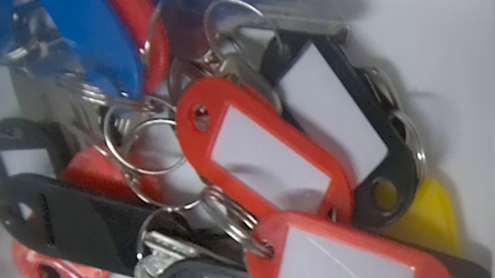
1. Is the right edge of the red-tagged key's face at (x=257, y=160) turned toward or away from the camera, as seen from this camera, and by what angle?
26° toward
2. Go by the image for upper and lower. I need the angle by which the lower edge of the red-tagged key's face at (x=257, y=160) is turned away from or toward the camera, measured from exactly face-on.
0°
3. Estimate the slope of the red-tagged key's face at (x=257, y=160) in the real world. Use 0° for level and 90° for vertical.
5°
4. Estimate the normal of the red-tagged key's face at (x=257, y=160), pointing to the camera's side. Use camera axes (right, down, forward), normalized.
[-0.46, -0.03, -0.89]
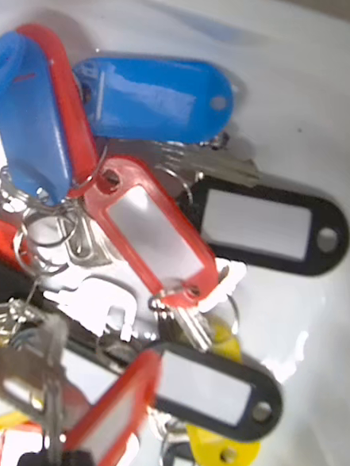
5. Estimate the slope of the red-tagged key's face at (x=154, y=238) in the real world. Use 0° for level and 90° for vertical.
3°
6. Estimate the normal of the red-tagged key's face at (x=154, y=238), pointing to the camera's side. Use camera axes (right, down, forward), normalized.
[0.05, 0.35, -0.94]
